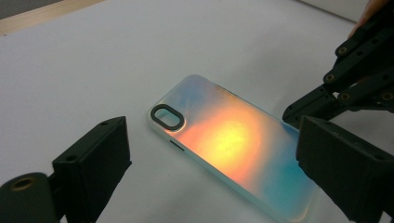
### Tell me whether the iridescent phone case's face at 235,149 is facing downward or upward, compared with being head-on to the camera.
upward

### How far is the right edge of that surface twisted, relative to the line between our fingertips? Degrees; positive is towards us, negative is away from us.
-1

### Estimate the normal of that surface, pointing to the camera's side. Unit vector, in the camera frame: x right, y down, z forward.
x=0.02, y=-0.59, z=-0.81

